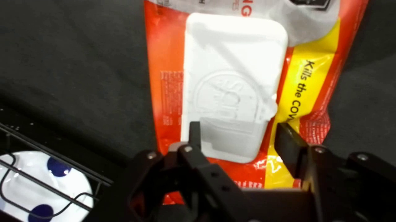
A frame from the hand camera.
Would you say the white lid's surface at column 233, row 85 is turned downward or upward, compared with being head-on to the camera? downward
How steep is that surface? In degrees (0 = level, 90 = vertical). 6°
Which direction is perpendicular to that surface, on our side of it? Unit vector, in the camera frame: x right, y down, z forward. x=-0.17, y=0.40, z=-0.90
